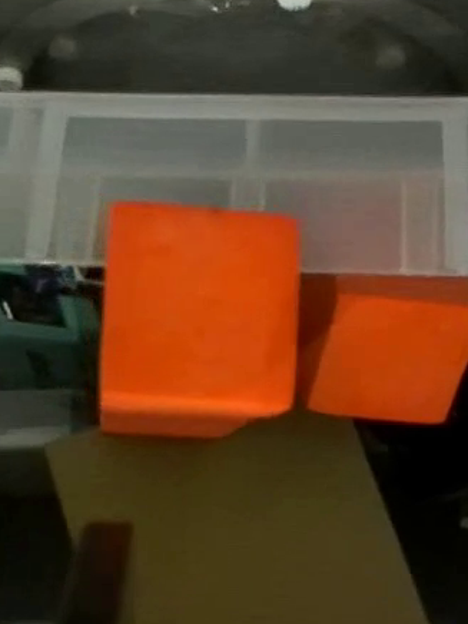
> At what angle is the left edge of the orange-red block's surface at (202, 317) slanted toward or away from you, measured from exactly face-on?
Toward by 3 deg.
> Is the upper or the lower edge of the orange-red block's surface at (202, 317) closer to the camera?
Lower.
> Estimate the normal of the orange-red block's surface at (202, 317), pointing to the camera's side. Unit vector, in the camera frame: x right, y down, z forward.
(0.08, -0.16, -0.98)
